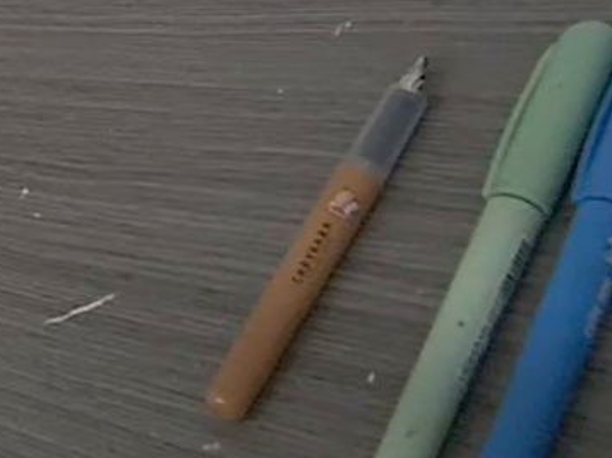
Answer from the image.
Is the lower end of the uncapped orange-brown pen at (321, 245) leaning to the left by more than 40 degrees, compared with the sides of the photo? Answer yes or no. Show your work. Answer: Ends: lower (219, 421); upper (428, 62)
Result: No.
